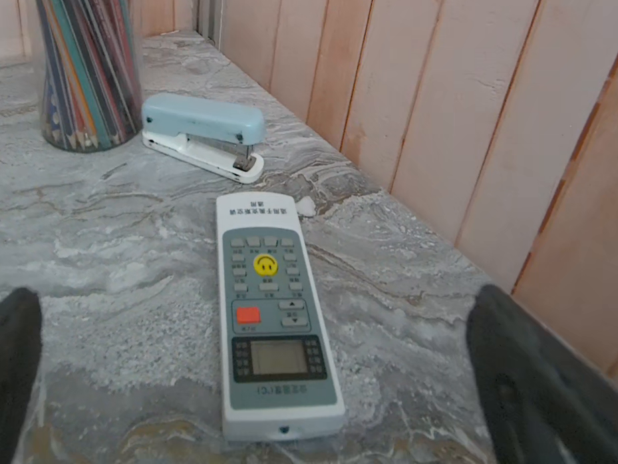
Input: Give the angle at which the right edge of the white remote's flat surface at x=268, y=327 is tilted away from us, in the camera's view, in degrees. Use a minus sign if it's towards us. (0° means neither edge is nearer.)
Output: 8
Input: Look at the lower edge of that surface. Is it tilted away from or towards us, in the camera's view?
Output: towards
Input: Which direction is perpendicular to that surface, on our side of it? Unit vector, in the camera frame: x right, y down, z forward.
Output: x=0.16, y=-0.70, z=-0.70
